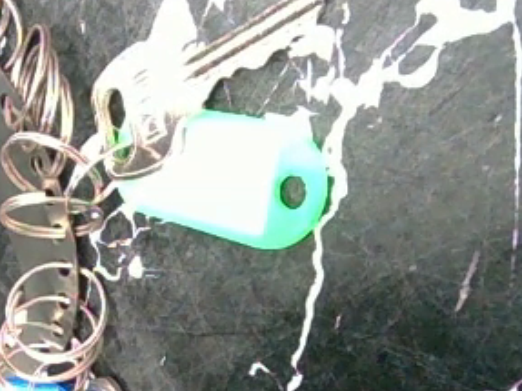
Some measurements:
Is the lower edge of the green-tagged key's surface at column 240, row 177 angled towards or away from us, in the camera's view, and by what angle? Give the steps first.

Normal (right, down, forward): x=-0.47, y=0.02, z=-0.89
Result: 0°

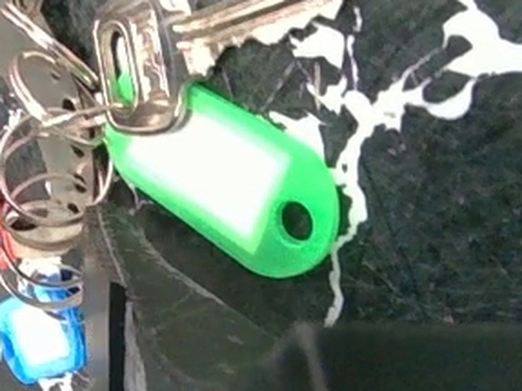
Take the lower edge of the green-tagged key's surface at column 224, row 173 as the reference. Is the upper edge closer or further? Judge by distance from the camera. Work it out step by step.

Normal (right, down, forward): x=-0.55, y=0.20, z=-0.81
Result: closer

